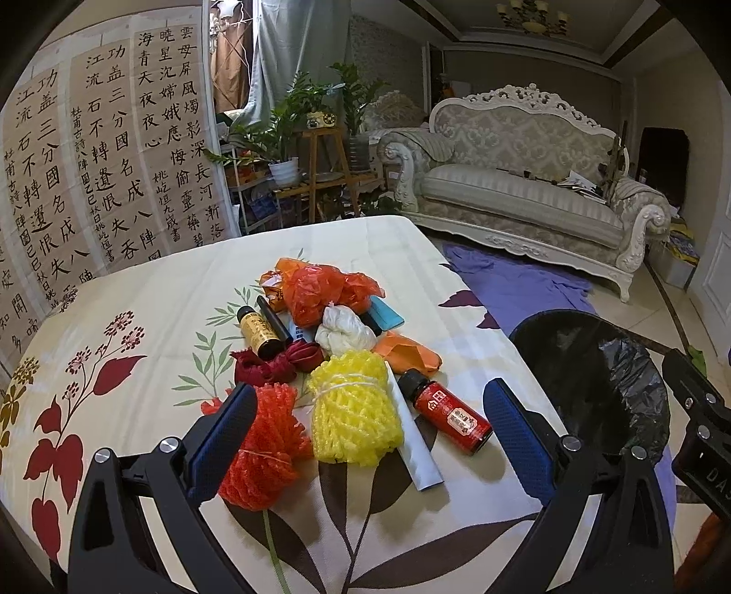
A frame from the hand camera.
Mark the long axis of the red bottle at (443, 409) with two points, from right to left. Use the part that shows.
(485, 442) and (401, 376)
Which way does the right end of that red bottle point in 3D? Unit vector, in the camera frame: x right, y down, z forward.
(0.62, 0.41, -0.67)
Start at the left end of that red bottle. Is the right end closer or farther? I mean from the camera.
closer
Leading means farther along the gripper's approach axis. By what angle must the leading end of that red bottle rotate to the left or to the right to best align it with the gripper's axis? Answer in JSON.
{"turn": "right", "degrees": 40}
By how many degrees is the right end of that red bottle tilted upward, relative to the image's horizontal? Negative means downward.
-38
